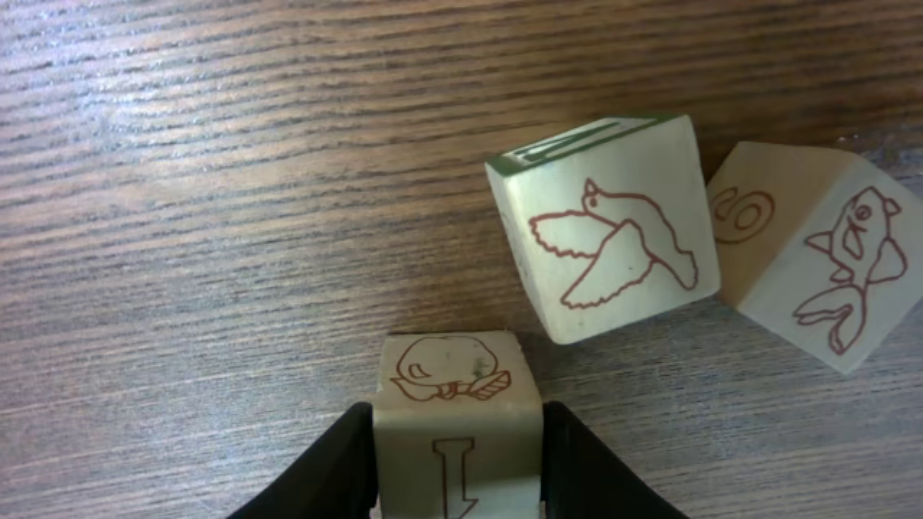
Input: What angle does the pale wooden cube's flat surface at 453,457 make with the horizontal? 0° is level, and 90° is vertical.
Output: 3°
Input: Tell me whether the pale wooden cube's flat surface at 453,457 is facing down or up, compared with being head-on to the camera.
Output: Down
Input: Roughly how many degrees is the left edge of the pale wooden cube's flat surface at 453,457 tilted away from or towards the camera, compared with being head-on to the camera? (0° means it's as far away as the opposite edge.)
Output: Towards by 1°
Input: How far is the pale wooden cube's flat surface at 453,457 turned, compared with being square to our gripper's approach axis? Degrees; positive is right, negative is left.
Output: 2
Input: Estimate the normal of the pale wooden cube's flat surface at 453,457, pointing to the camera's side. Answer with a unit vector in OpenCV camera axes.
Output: (0.03, 0.26, -0.97)
